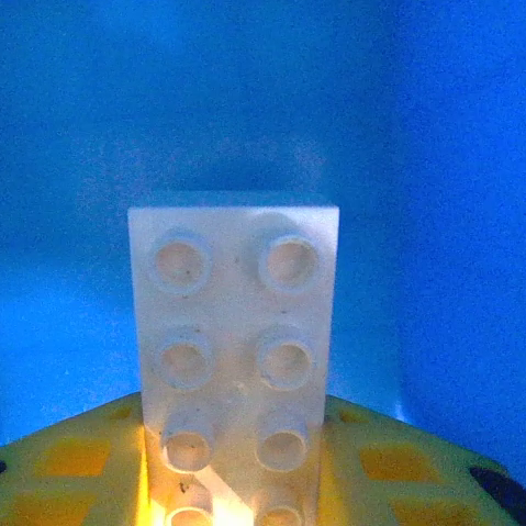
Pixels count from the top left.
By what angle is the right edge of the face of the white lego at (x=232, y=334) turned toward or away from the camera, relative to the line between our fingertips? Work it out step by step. Normal (right, down, forward): x=0.07, y=0.22, z=-0.97
Line between the fingertips: x=1.00, y=0.00, z=0.06
Result: Away from the camera by 1 degree
